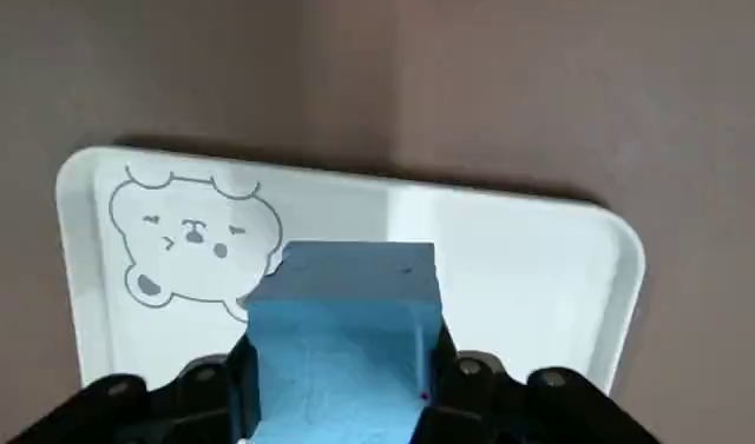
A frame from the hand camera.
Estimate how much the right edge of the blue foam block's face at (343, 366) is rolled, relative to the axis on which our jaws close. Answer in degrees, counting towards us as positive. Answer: 2
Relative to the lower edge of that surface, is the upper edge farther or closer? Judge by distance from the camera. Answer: Closer
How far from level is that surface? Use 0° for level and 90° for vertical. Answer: 15 degrees
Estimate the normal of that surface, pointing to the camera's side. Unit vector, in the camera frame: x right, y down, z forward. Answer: (-0.05, 0.17, -0.98)
